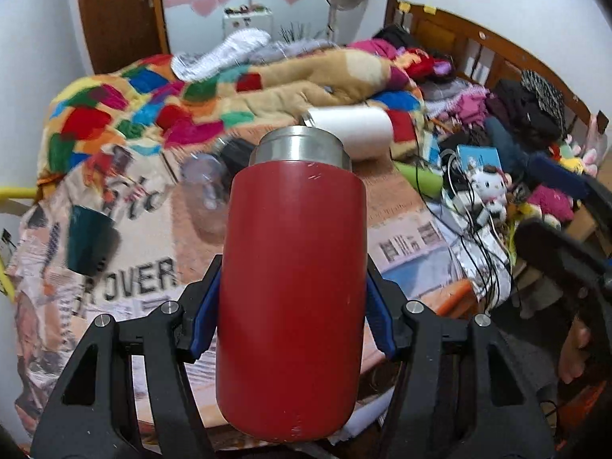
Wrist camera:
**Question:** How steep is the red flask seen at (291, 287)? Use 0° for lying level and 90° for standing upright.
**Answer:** 19 degrees

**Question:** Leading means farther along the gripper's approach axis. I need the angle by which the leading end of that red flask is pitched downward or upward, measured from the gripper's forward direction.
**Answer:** upward by 56 degrees

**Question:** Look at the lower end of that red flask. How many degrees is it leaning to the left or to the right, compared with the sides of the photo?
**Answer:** to the left by 4 degrees

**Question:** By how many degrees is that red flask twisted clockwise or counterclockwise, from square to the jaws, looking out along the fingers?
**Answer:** clockwise by 5 degrees

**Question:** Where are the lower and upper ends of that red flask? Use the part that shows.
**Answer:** (279, 442) and (302, 126)

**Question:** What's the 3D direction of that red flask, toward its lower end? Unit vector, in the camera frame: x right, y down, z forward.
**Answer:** [-0.06, 0.98, -0.20]

